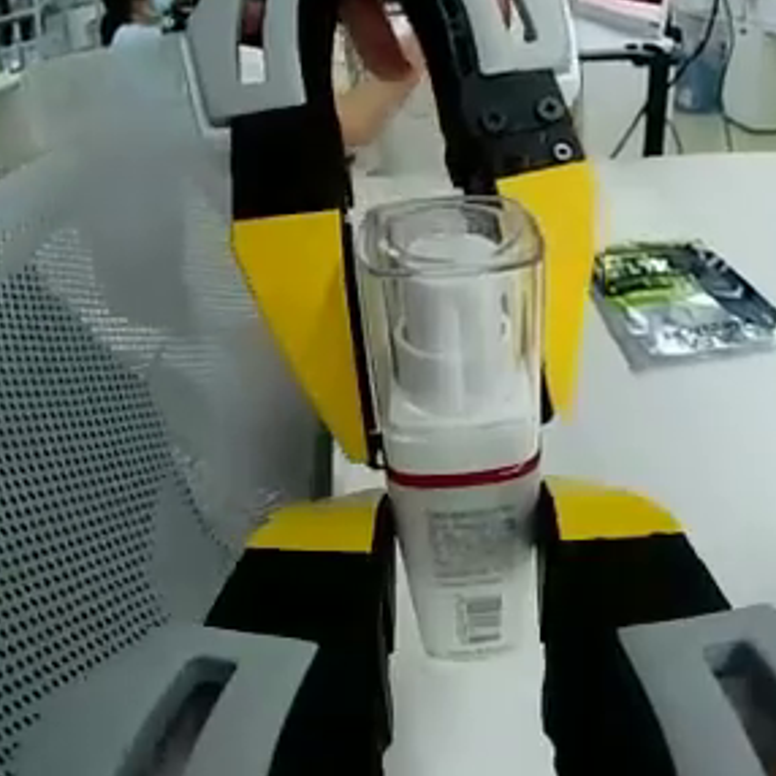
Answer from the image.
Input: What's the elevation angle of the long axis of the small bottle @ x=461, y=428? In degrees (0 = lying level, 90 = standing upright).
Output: 77°
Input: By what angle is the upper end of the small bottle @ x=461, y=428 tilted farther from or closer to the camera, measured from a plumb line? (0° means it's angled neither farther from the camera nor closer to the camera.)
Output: Farther from the camera by 13°
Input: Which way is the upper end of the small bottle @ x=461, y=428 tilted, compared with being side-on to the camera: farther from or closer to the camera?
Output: Closer to the camera
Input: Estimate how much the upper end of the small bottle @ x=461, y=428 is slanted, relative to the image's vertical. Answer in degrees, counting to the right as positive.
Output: -3
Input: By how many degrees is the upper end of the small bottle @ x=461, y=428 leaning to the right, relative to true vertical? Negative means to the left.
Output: -1
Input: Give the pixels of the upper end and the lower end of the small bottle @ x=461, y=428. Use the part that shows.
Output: x=448, y=196 and x=476, y=656
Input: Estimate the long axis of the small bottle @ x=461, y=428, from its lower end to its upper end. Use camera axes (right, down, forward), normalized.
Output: x=-0.09, y=-0.88, z=-0.47
